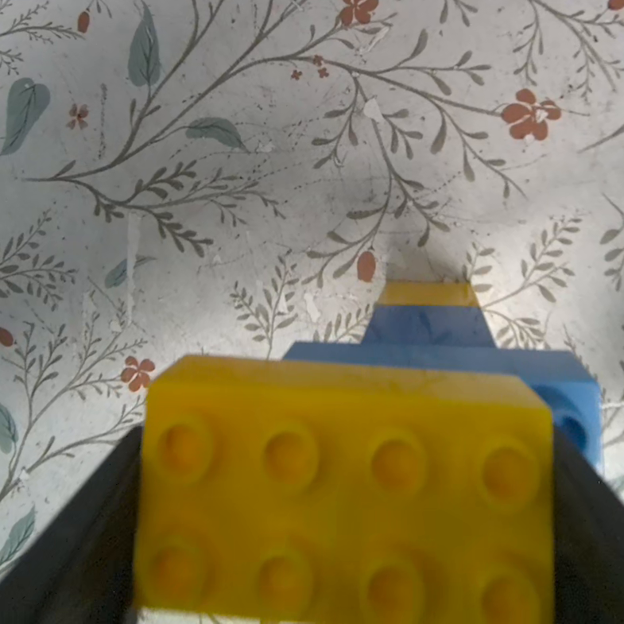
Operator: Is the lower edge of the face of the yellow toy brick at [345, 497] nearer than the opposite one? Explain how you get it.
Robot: Normal (right, down, forward): [-0.10, 0.14, -0.98]
Result: no
